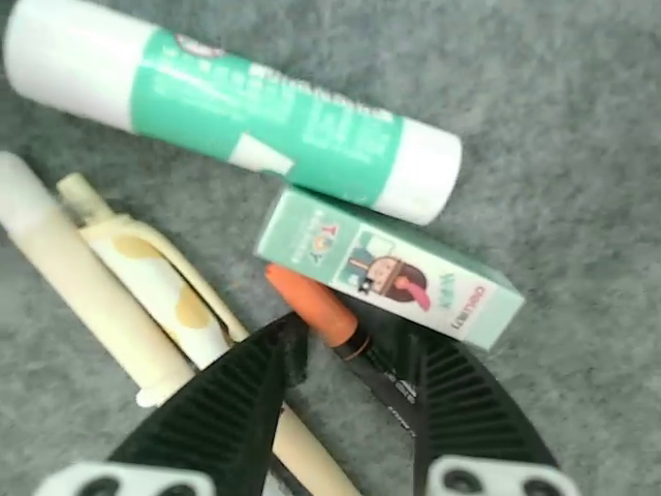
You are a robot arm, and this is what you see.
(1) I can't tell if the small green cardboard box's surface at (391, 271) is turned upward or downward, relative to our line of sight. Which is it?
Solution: Downward.
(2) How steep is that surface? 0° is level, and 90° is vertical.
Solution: 2°.
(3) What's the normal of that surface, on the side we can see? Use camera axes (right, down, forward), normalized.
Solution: [0.03, 0.41, -0.91]
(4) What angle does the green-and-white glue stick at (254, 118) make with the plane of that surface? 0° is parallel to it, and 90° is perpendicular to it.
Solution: 0°.
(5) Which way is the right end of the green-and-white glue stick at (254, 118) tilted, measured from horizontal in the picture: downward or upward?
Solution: Downward.
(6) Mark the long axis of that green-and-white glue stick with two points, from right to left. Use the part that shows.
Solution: (453, 188) and (6, 32)
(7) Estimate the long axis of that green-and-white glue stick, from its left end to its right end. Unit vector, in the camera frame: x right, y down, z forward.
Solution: [0.94, 0.29, 0.17]
